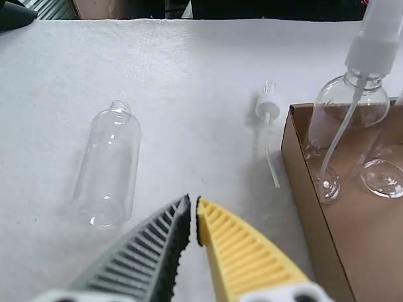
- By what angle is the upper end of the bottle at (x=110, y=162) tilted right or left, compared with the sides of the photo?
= 10° right.
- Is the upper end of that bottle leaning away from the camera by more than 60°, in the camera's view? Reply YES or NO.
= NO
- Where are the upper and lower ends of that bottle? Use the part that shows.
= (x=121, y=100) and (x=98, y=227)
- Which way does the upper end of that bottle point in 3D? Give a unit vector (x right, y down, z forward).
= (-0.06, -0.76, 0.65)
